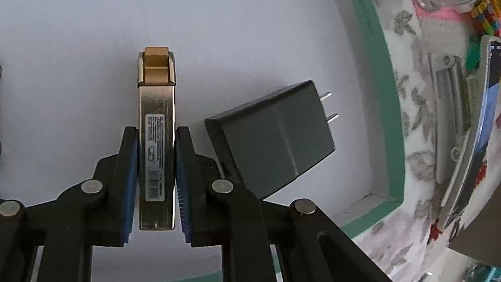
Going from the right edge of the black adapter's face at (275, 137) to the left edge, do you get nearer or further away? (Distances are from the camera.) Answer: nearer
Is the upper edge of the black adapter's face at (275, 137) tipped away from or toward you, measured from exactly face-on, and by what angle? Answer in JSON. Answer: {"direction": "toward", "degrees": 3}
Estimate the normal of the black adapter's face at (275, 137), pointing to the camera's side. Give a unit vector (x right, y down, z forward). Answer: (0.40, 0.05, -0.92)
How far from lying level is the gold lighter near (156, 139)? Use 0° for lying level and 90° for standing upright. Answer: 0°
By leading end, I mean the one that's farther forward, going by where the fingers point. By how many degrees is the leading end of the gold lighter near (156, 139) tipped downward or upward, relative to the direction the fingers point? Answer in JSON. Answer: {"direction": "up", "degrees": 64}
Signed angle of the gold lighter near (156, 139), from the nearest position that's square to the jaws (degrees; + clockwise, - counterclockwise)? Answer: 0
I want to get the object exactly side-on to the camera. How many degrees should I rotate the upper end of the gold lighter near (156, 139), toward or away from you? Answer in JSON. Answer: {"turn": "away", "degrees": 5}
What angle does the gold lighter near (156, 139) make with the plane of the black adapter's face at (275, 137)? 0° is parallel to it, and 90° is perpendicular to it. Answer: 1°
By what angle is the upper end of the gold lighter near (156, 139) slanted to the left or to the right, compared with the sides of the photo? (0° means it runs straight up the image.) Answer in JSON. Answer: {"direction": "none", "degrees": 0}
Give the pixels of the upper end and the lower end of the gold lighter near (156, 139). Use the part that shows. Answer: (157, 47) and (156, 230)
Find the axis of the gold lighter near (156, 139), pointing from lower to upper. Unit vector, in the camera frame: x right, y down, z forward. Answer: (-0.01, -1.00, -0.09)
